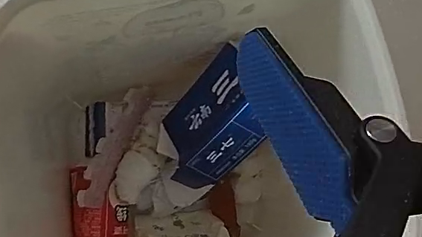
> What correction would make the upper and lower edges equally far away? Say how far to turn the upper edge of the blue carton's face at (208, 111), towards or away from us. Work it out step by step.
Normal (right, down, forward): x=-0.67, y=0.02, z=-0.74
Result: 0 degrees
